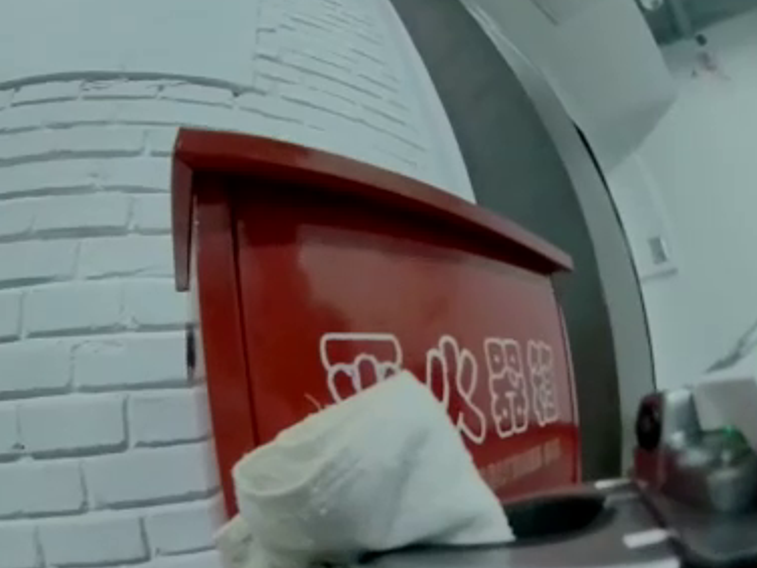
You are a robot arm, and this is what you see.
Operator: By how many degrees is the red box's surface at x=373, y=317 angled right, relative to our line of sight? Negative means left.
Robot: 36
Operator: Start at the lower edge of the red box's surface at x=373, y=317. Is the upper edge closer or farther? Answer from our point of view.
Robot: Farther
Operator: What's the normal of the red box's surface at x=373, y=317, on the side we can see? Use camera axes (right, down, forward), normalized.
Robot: x=0.57, y=-0.41, z=-0.72
